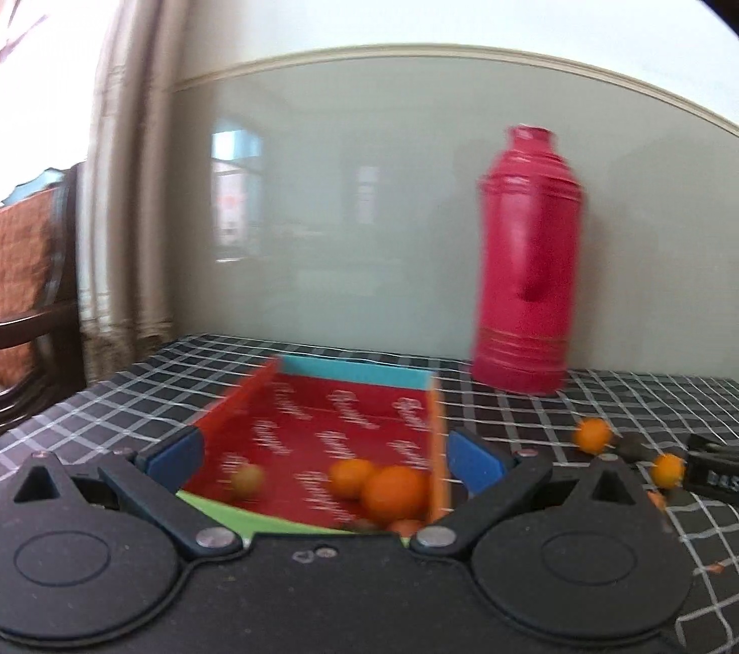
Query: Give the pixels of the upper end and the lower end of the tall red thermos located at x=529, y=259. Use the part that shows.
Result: x=526, y=125 and x=515, y=393
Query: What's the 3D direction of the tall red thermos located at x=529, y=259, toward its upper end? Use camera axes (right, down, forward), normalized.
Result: x=0.02, y=-0.98, z=-0.22
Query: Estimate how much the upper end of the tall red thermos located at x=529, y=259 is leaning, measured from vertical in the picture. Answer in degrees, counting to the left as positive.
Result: -2
